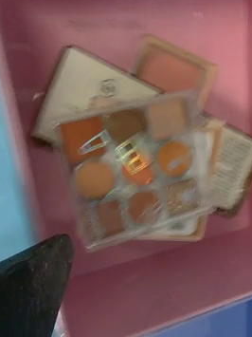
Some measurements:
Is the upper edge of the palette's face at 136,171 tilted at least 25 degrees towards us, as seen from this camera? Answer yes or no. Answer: no
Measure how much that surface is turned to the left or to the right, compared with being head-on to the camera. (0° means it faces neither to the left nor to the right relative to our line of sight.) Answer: right by 16 degrees
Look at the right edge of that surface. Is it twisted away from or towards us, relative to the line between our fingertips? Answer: away
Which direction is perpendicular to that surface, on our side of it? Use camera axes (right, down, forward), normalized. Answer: (0.24, 0.24, -0.94)
